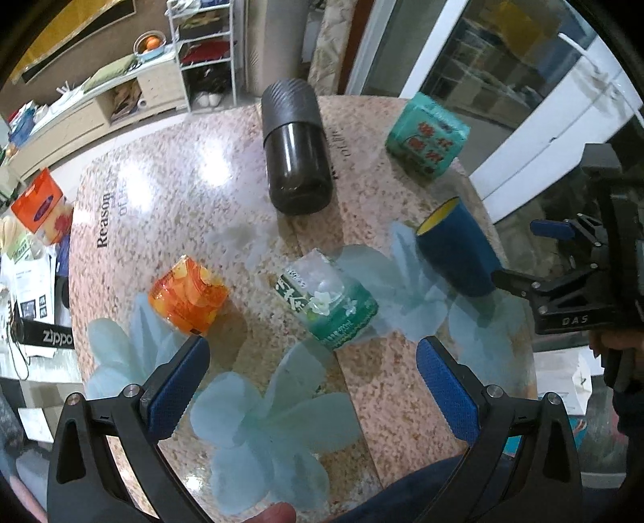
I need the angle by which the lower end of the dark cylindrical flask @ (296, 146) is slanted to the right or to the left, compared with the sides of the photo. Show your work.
Ends: lower (306, 214); upper (286, 79)
Result: 9 deg right
